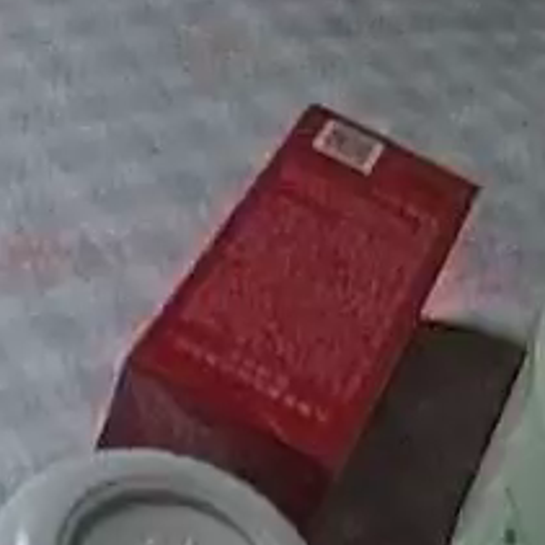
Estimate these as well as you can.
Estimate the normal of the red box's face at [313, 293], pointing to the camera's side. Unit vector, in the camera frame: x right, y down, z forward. [0.29, -0.74, -0.60]
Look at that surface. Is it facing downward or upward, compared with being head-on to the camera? Up.
